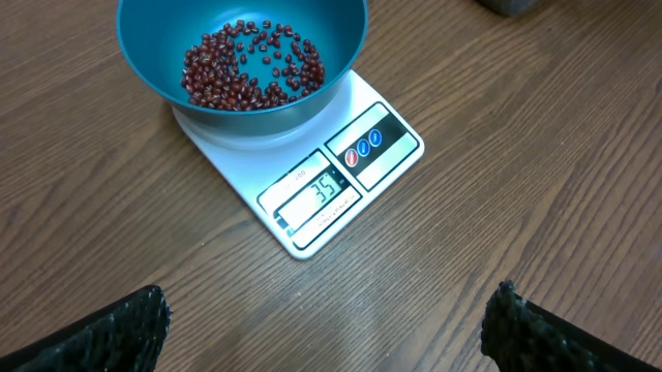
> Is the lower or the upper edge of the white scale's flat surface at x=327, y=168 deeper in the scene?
Upper
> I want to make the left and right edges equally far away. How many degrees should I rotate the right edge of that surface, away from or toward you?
Turn it toward me by 7°
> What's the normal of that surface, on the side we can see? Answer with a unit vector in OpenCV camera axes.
[0.12, -0.27, -0.95]
